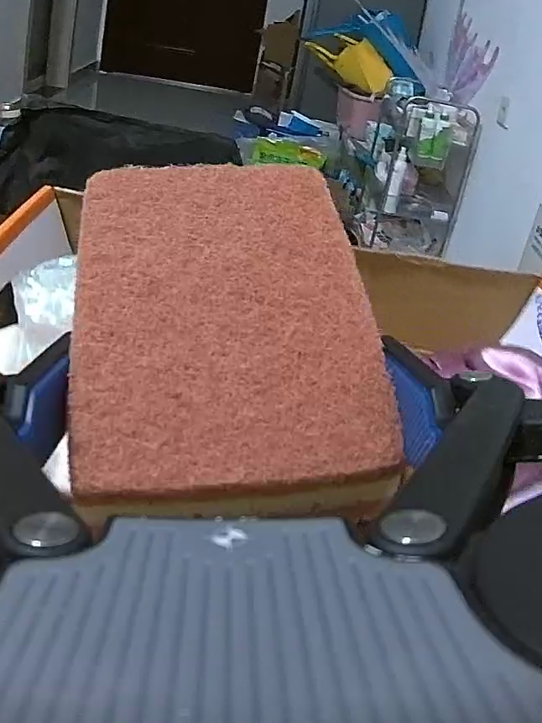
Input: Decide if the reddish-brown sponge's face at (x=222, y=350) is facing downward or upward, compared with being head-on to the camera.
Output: upward
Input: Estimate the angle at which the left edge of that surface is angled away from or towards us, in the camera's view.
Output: 2 deg towards us
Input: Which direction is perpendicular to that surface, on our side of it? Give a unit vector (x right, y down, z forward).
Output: x=0.09, y=-0.58, z=-0.81
